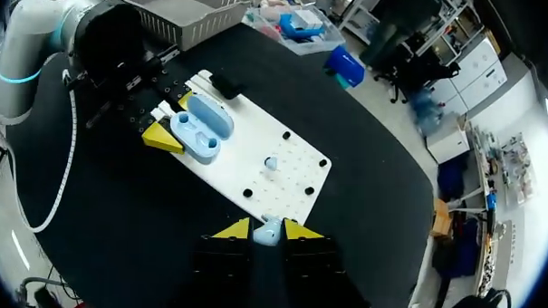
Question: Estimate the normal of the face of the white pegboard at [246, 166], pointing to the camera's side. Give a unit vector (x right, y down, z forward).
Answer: (0.34, -0.35, -0.87)

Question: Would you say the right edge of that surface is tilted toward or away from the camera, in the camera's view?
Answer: Away from the camera.

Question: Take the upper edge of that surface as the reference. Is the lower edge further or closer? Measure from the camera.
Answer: Closer.

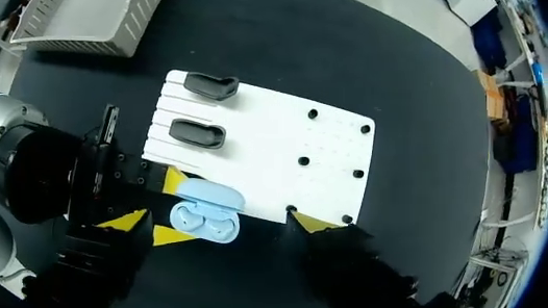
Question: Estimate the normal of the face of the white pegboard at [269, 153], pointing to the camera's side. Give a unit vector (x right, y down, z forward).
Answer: (0.14, -0.06, -0.99)

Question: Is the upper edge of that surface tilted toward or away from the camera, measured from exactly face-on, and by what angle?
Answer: Away from the camera by 4 deg.

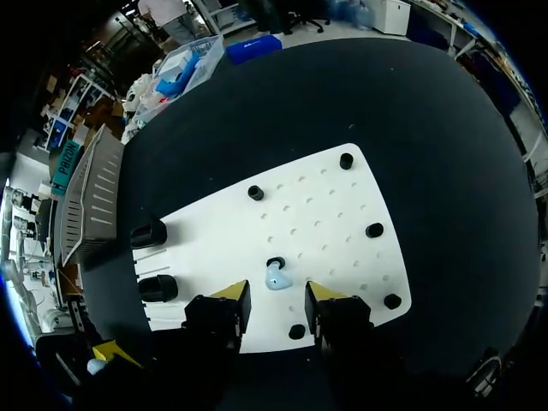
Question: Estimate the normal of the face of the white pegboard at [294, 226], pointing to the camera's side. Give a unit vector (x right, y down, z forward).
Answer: (-0.25, -0.22, -0.94)

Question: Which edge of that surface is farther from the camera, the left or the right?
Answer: The left edge.

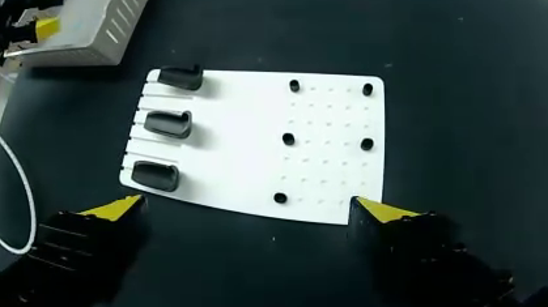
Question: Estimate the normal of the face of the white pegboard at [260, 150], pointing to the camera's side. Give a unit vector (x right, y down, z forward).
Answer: (-0.16, -0.21, -0.96)

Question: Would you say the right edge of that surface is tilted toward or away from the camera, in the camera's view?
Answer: Toward the camera.

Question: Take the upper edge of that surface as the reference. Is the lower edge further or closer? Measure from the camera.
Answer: Closer.

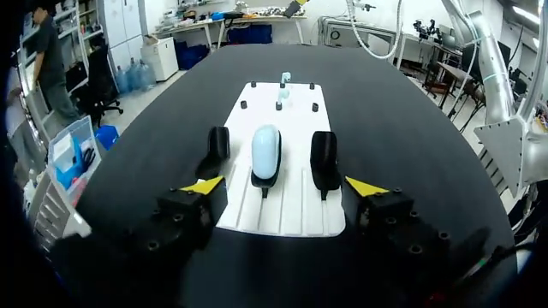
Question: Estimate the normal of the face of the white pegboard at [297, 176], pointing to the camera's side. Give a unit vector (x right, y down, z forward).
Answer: (-0.03, -0.67, -0.74)

